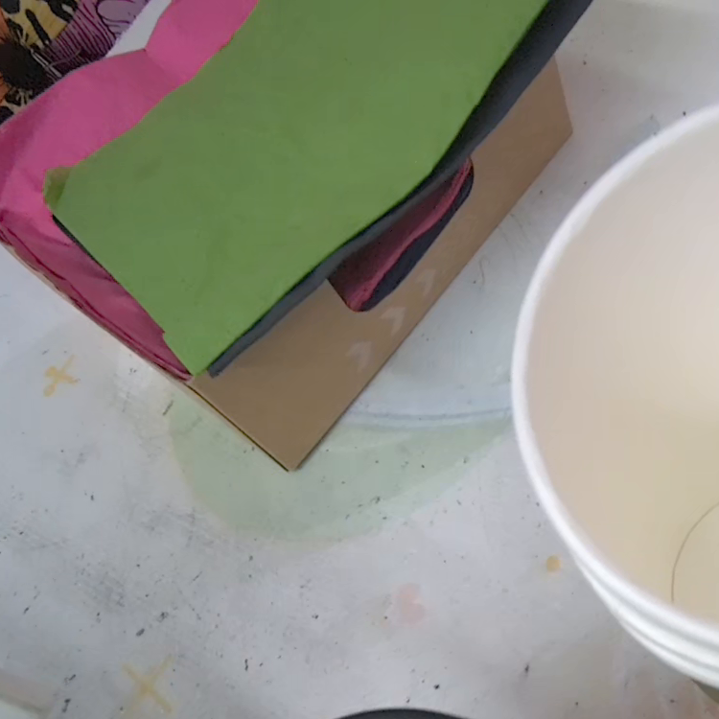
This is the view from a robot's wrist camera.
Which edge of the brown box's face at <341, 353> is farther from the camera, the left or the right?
right
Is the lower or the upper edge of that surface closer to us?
upper
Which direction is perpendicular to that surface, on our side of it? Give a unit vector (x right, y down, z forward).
x=0.59, y=0.37, z=-0.72
